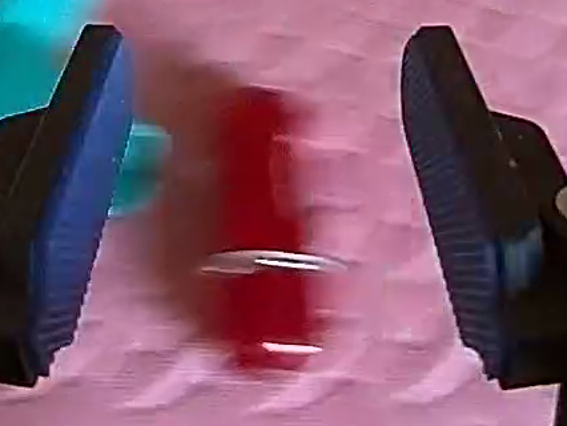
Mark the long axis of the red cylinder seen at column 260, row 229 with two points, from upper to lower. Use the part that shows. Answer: column 253, row 87 and column 267, row 370
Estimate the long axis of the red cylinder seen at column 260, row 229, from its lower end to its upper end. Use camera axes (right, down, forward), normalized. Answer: (-0.06, -0.93, 0.37)
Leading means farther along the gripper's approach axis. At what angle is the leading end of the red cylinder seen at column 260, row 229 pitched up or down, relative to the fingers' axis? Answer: 27° up.
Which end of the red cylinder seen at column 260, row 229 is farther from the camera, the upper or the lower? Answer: The upper end.
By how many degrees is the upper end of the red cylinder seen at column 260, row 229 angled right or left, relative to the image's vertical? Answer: 3° left.
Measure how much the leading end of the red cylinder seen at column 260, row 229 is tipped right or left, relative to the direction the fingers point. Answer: 3° left.
